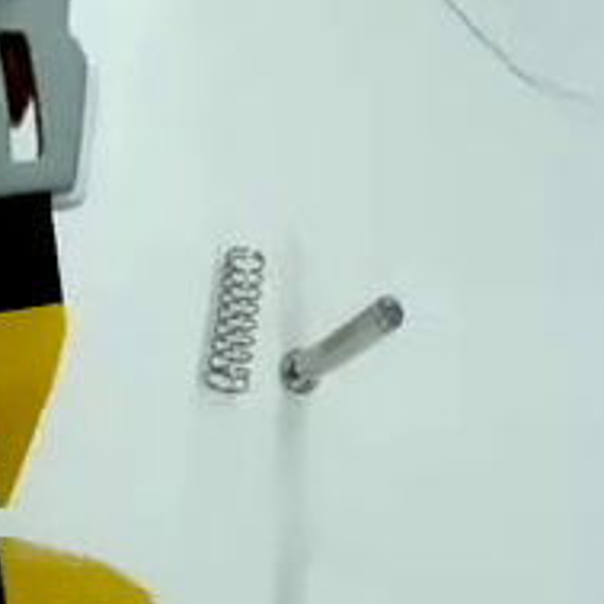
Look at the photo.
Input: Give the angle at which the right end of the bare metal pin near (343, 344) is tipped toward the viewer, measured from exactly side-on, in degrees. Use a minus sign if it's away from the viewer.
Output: 51
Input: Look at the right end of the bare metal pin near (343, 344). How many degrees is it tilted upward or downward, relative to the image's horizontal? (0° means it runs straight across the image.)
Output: up by 33 degrees
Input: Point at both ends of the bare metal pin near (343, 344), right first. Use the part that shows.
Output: (401, 305) and (284, 381)
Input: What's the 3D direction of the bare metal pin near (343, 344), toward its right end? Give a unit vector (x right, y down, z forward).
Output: x=0.50, y=-0.38, z=-0.78
